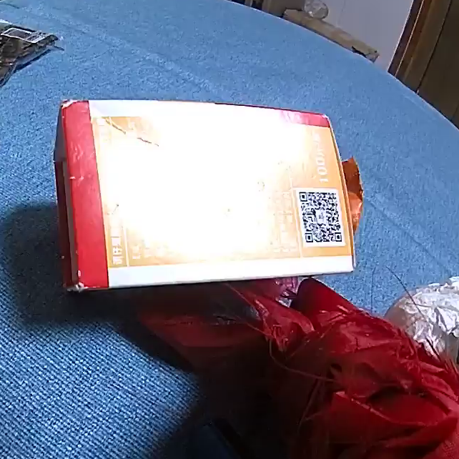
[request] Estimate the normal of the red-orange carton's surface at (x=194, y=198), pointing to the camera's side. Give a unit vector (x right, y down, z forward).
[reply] [0.44, -0.13, -0.89]
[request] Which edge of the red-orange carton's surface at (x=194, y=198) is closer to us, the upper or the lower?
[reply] Lower
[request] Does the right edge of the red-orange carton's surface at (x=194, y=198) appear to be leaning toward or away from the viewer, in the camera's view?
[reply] Away
